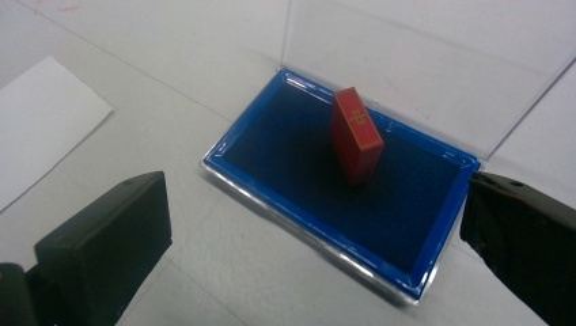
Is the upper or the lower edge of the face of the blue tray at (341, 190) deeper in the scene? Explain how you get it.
Normal (right, down, forward): (-0.07, -0.44, -0.89)
Result: The upper edge
